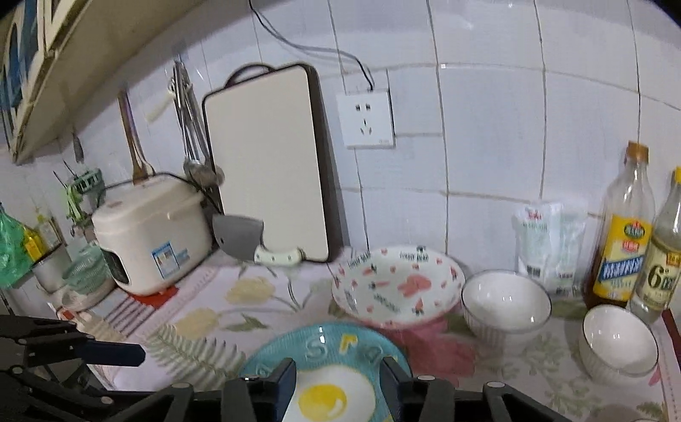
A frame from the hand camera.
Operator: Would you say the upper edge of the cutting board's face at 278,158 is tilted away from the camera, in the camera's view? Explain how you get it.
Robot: Normal (right, down, forward): x=-0.47, y=0.27, z=-0.84
Result: Nope
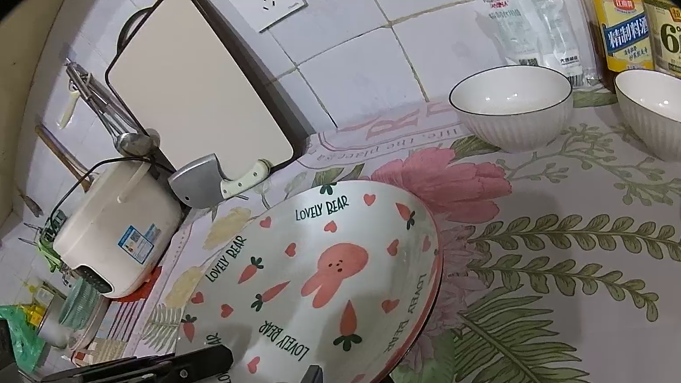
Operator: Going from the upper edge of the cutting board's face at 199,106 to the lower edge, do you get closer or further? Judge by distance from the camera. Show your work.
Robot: Normal (right, down, forward): x=-0.30, y=0.55, z=-0.78
Result: Further
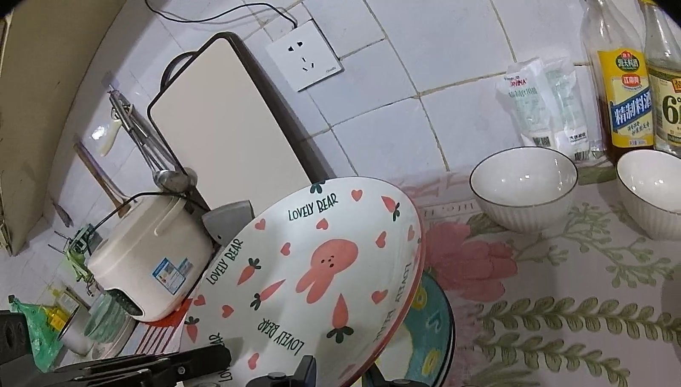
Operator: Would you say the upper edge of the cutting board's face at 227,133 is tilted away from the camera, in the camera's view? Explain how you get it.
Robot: Normal (right, down, forward): x=-0.36, y=0.46, z=-0.81
Result: Nope
